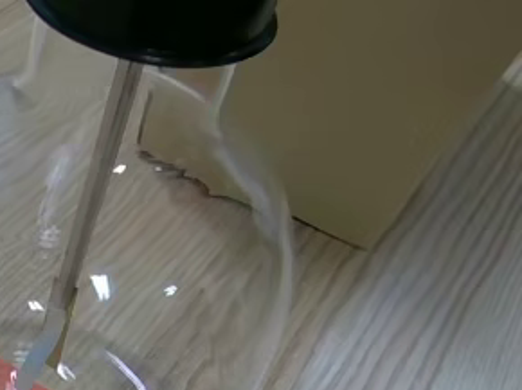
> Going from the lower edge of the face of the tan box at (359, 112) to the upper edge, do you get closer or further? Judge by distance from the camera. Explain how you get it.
Normal (right, down, forward): x=-0.29, y=0.43, z=-0.86
Result: closer
